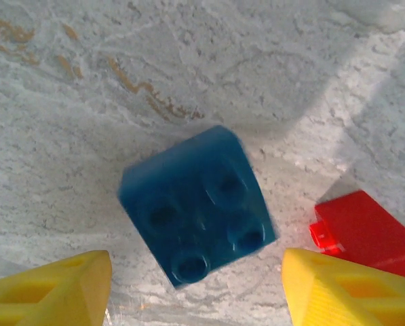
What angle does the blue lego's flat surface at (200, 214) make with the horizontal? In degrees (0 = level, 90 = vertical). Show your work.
Normal (right, down, forward): [0.09, 0.31, -0.95]
Up: [0.06, 0.43, -0.90]
Result: 8 degrees
